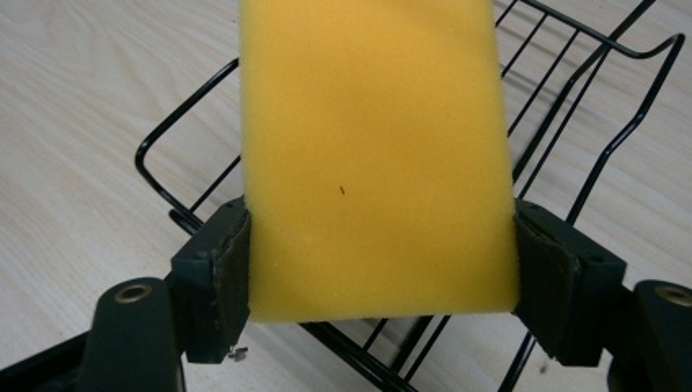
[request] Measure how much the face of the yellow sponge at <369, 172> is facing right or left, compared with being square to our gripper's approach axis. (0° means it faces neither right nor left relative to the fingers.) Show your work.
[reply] Normal (right, down, forward): (0.00, -0.06, -1.00)
Fingers: (-0.01, -0.31, 0.95)
Result: 0°
